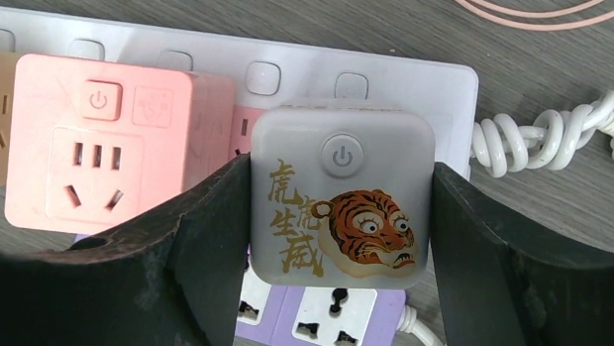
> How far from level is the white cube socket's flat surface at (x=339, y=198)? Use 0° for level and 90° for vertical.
6 degrees.
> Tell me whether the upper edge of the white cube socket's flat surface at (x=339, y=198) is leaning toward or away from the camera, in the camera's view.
Toward.
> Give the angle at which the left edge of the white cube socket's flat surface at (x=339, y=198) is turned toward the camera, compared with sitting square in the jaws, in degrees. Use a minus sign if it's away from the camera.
-2
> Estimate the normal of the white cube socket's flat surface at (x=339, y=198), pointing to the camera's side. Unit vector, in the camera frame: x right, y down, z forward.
(-0.12, 0.22, -0.97)
